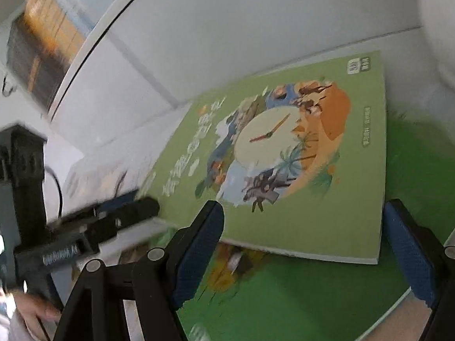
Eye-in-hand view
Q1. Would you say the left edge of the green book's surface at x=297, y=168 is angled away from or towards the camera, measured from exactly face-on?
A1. away

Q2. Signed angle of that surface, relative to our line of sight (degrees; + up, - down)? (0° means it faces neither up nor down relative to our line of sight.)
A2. 34

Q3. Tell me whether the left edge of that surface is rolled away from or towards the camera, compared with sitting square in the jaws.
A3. away

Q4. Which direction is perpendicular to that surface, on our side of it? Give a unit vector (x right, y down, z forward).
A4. [-0.60, -0.51, -0.62]

